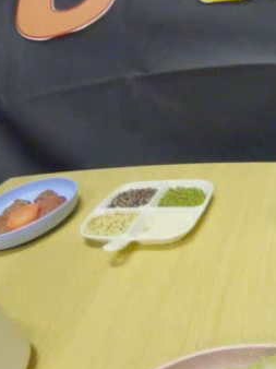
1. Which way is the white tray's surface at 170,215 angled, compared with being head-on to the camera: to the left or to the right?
left
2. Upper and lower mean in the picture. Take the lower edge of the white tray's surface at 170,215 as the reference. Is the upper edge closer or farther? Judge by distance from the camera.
farther
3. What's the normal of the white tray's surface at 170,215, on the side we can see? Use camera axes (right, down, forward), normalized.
x=-0.19, y=-0.90, z=-0.39
